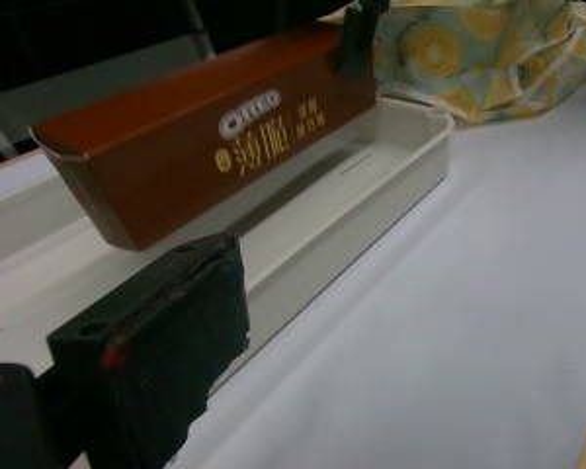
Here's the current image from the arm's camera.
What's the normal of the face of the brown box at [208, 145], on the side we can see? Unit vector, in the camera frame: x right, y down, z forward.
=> (0.67, 0.32, -0.66)
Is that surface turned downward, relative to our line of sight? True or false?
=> true
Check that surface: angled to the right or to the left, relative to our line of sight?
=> to the right
